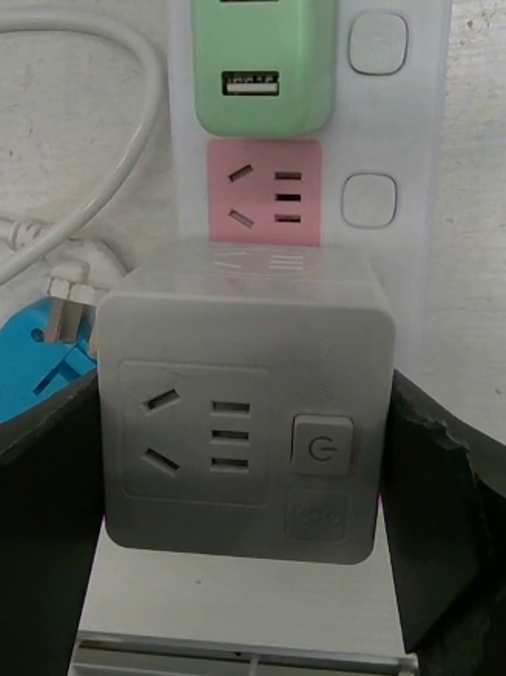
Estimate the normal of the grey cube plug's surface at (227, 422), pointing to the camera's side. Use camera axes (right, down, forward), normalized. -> x=-0.11, y=0.28, z=-0.95
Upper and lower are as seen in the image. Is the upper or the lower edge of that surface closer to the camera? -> The upper edge.
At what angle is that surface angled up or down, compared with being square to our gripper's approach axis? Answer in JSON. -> {"direction": "up", "degrees": 37}
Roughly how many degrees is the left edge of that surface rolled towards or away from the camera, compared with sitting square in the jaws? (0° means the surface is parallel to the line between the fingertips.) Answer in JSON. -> {"direction": "away", "degrees": 4}
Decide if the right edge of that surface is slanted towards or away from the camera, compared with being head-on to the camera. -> Towards.
